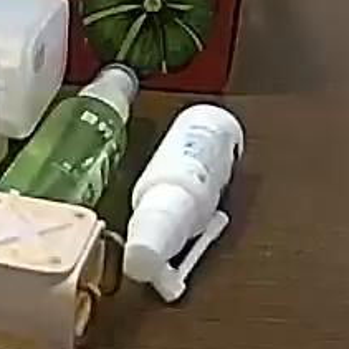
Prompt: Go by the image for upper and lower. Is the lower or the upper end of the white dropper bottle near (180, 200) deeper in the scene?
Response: upper

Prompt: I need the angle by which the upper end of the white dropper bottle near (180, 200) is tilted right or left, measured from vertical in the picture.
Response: 22 degrees right

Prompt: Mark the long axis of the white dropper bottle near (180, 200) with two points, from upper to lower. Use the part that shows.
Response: (217, 106) and (142, 293)

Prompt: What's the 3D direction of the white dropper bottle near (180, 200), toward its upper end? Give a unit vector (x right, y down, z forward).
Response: (0.26, -0.62, 0.74)

